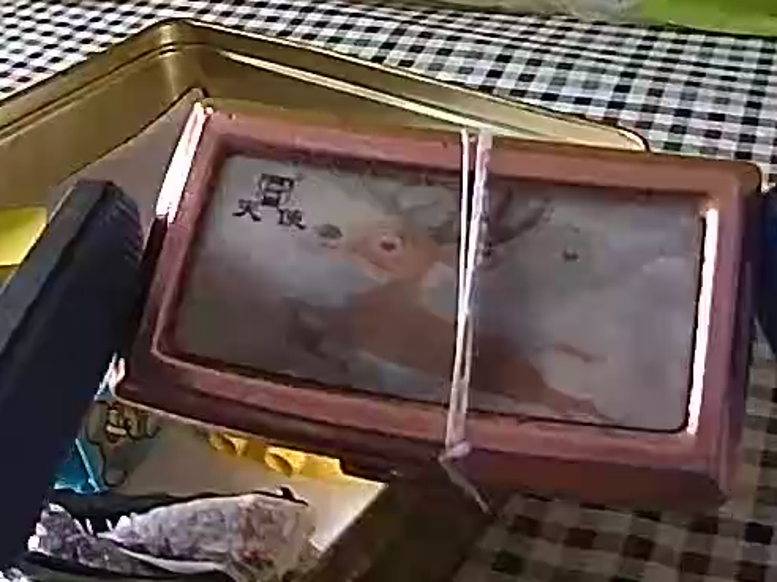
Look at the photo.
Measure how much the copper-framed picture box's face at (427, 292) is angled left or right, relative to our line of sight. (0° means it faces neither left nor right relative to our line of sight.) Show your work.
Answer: Normal (right, down, forward): x=-0.15, y=-0.31, z=-0.94
Result: 7 deg left
